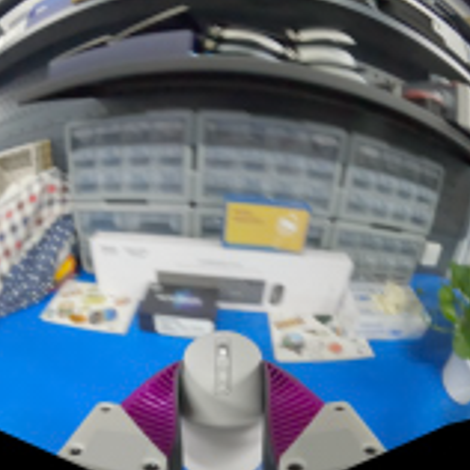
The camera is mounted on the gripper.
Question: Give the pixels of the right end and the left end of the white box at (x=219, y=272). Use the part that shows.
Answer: (x=350, y=288) and (x=88, y=256)

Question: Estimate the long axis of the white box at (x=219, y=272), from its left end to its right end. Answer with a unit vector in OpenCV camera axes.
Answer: (0.99, 0.12, 0.03)

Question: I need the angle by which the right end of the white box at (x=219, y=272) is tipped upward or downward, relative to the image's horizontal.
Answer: down by 7°

